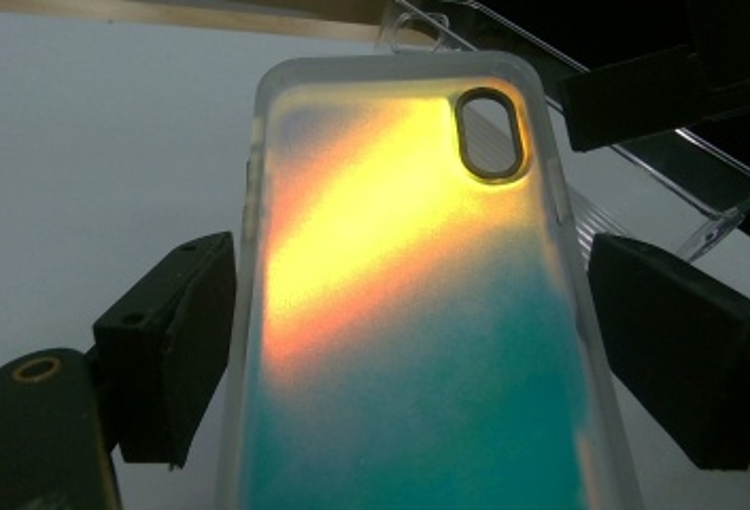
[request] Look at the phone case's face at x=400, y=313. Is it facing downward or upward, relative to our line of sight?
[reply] Up.
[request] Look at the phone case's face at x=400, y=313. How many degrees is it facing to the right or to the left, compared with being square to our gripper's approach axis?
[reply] Left by 4 degrees.
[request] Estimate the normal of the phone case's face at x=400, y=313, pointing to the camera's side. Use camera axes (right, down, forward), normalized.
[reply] (-0.03, -0.34, -0.94)
